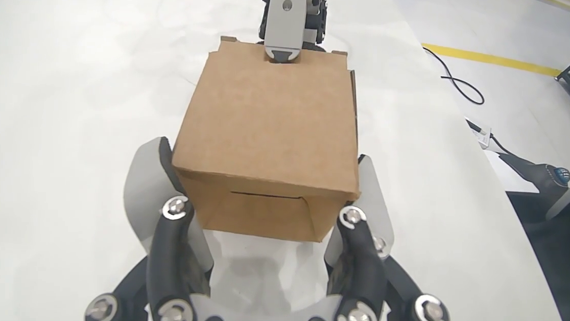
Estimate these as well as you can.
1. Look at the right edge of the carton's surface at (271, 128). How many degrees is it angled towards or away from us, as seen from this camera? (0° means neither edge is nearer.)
4° away
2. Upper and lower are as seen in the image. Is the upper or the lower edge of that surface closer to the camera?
lower
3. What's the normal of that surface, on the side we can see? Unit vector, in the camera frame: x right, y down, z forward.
[0.10, -0.55, -0.83]
